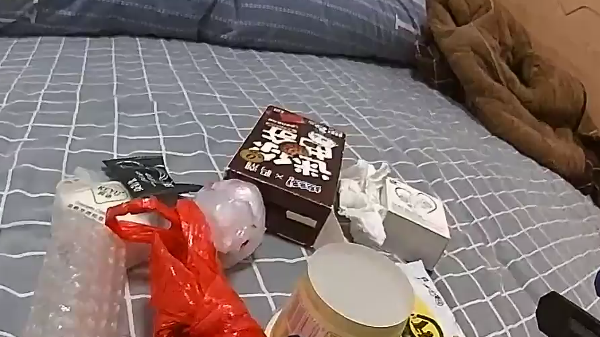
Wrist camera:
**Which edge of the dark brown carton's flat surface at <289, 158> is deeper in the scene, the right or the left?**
the right edge

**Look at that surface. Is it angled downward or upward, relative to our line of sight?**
upward

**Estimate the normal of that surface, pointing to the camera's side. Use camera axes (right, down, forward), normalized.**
[0.29, -0.82, -0.50]

